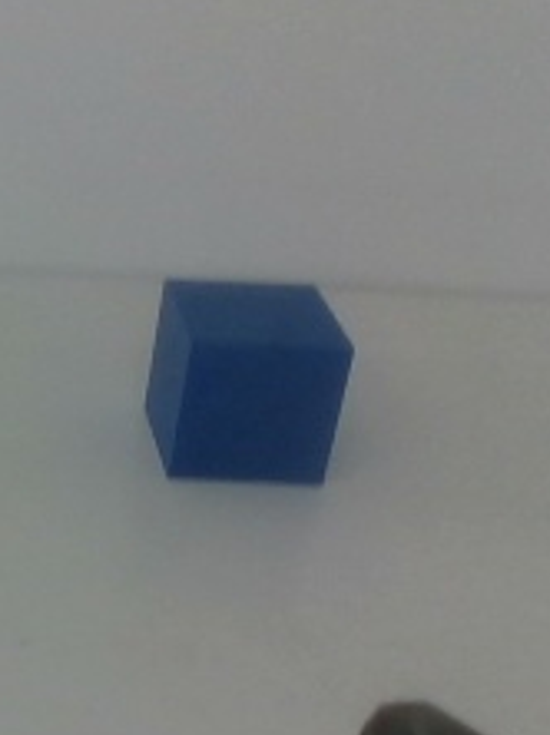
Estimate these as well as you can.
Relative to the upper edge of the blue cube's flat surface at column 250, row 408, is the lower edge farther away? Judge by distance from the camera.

yep

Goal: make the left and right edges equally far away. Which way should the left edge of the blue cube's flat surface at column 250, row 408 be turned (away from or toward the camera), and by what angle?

turn it away from the camera by 10°

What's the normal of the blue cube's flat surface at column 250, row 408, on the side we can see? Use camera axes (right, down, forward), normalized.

[0.16, 0.52, -0.84]

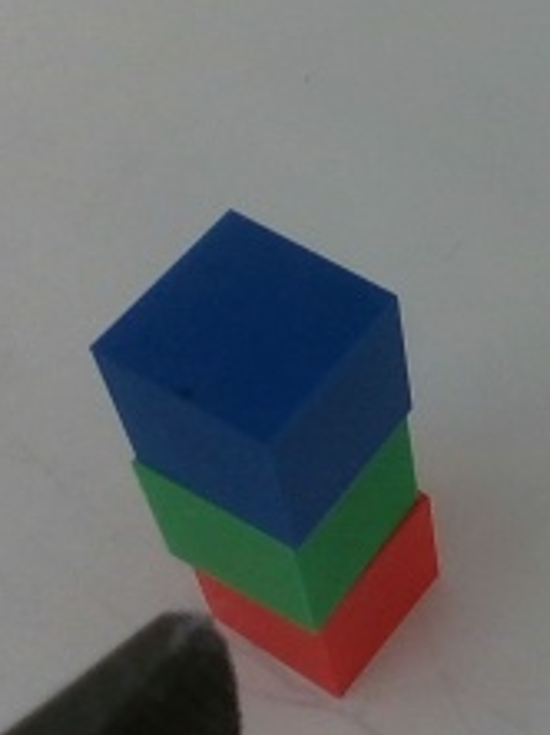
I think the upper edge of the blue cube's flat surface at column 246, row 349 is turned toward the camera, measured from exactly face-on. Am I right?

nope

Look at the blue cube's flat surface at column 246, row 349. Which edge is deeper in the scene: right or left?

left

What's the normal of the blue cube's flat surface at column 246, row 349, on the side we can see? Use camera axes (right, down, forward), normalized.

[-0.12, -0.50, -0.85]

